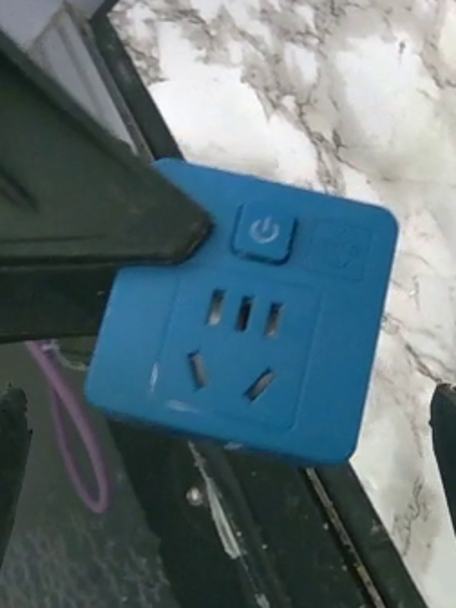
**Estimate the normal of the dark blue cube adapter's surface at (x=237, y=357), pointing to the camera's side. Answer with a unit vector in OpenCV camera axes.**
x=-0.05, y=-0.23, z=-0.97

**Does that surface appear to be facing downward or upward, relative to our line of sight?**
Up

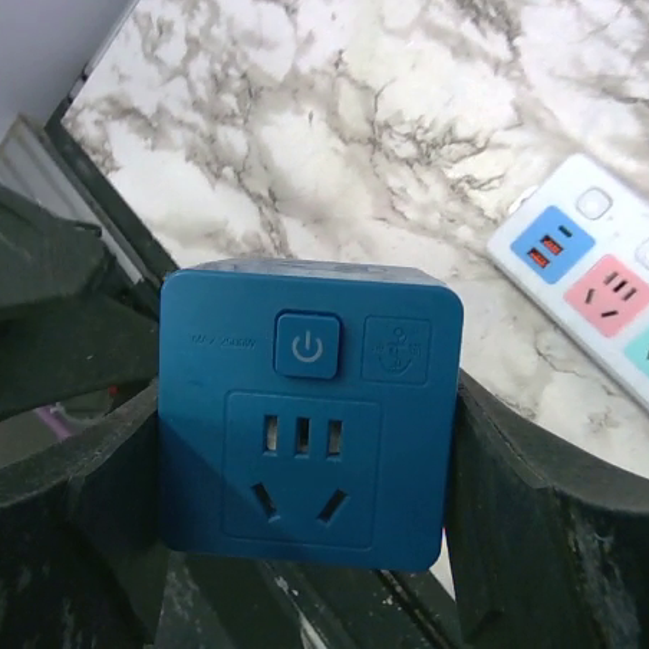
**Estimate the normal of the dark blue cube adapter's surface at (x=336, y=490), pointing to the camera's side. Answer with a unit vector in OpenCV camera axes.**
x=-0.06, y=0.11, z=-0.99

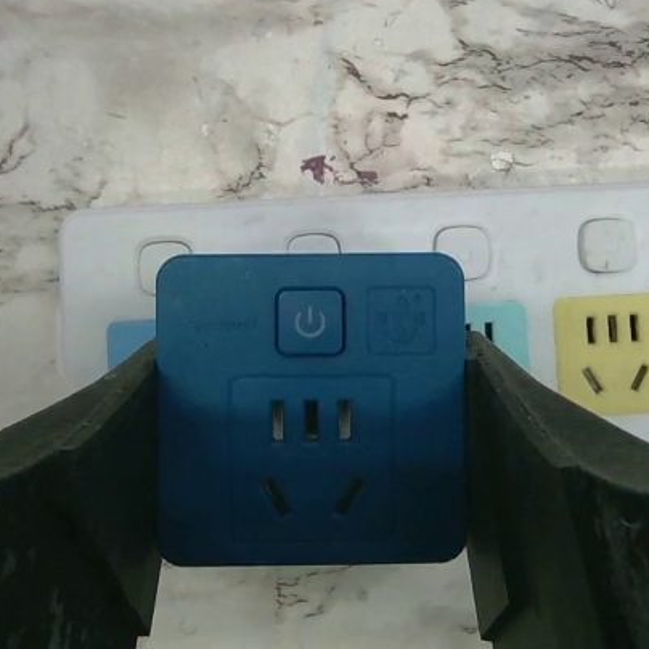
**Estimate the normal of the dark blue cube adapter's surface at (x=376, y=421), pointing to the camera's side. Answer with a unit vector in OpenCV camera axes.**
x=0.02, y=0.05, z=-1.00

